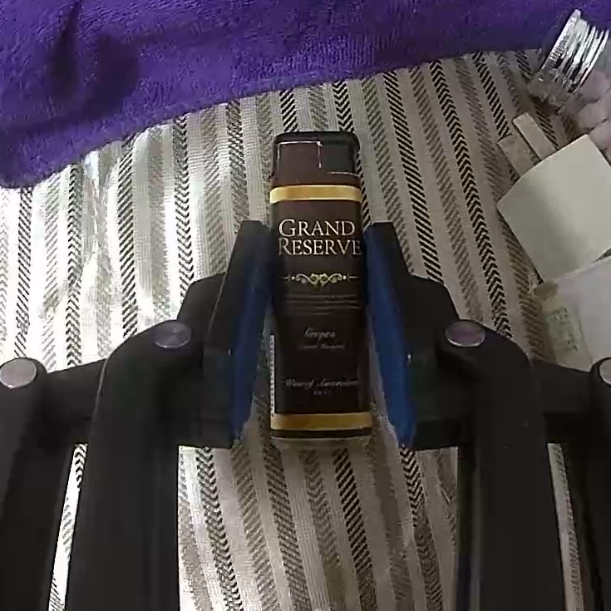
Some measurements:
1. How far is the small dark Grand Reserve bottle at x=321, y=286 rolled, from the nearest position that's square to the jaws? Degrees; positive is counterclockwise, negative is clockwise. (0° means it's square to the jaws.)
-1
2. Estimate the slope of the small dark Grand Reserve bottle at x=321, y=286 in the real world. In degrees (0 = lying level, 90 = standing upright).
2°
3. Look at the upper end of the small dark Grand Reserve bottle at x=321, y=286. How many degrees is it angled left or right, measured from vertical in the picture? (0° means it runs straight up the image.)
right by 1°
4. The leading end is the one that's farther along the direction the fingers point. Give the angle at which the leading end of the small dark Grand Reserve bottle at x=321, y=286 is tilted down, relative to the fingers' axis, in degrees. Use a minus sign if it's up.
-47
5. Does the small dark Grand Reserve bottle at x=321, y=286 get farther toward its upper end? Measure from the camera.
yep
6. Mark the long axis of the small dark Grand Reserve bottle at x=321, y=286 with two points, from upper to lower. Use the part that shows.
x=322, y=131 and x=319, y=440
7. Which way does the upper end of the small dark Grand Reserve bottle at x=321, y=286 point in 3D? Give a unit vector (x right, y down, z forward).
(0.02, -1.00, 0.09)
